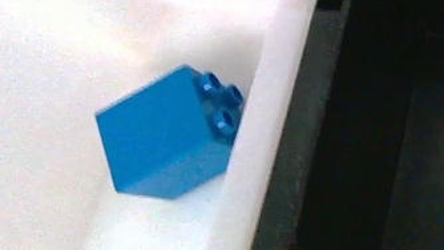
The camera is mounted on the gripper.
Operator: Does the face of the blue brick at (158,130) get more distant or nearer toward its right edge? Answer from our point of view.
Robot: nearer
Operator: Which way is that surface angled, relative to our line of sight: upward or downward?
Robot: up
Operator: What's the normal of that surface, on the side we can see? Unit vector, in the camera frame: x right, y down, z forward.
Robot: x=-0.48, y=-0.19, z=-0.86
